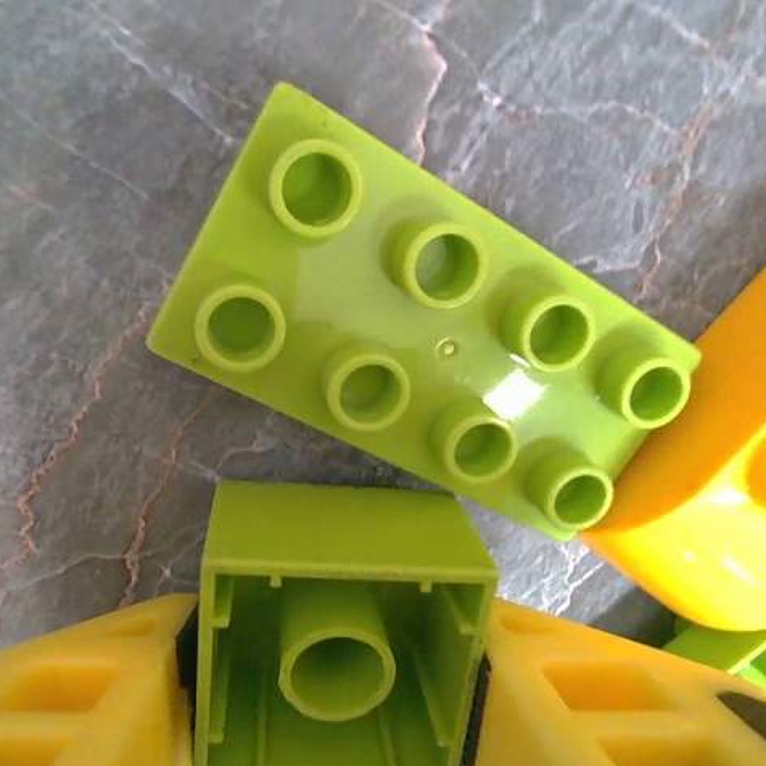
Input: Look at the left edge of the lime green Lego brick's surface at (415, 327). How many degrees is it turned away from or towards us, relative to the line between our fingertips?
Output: 10 degrees towards us
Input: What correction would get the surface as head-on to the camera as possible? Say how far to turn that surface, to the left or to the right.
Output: Turn it 18 degrees to the left
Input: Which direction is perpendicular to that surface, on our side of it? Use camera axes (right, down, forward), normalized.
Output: [0.25, 0.32, -0.91]
